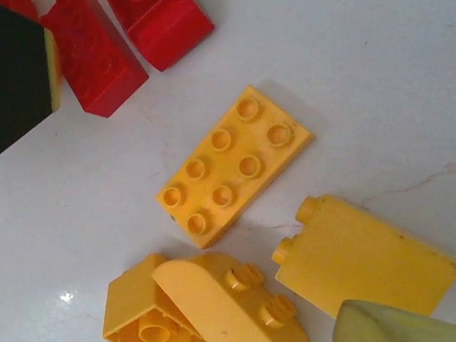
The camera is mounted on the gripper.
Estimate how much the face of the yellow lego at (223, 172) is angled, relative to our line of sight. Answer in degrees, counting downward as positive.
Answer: -4
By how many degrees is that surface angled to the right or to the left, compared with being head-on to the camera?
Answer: to the left by 22 deg
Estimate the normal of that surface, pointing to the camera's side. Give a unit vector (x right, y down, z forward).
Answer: x=-0.36, y=-0.07, z=-0.93
